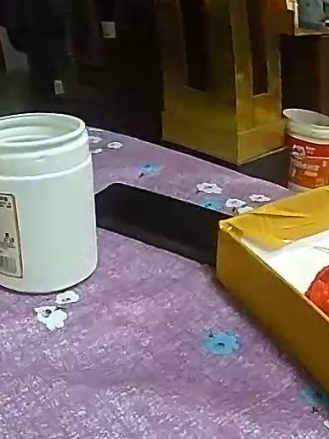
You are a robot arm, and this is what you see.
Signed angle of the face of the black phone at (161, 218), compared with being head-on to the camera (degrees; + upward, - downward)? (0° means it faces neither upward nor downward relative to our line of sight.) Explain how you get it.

Normal (right, down, forward): x=0.01, y=-0.89, z=-0.45
Result: 64

